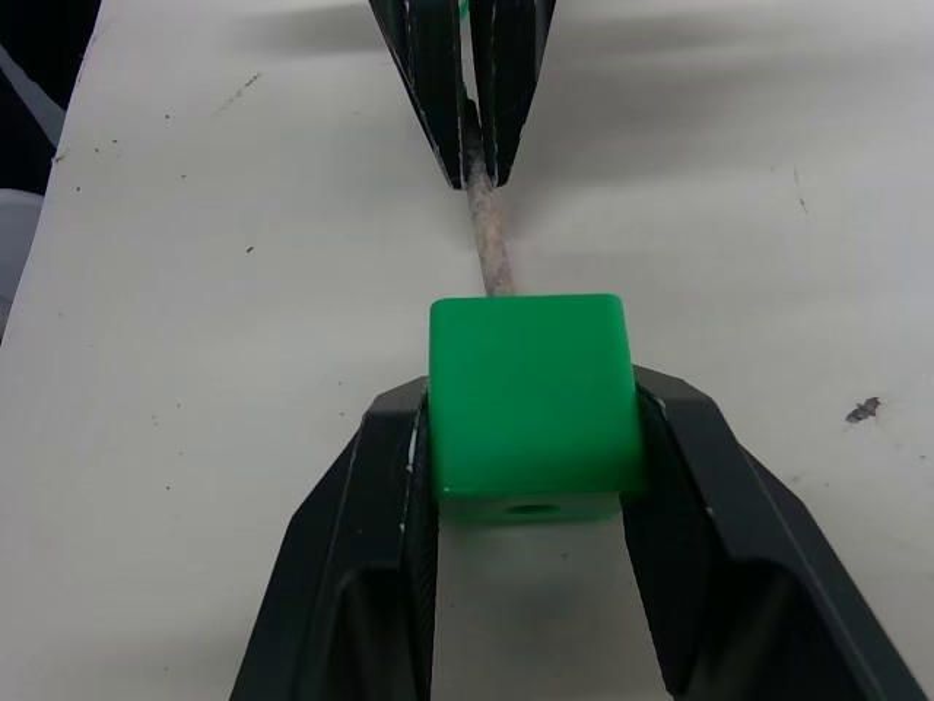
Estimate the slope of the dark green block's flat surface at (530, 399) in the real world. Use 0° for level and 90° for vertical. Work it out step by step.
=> Normal (right, down, forward): (-0.06, -0.42, -0.91)
Up: (-0.05, -0.43, -0.90)
Result: 1 degree
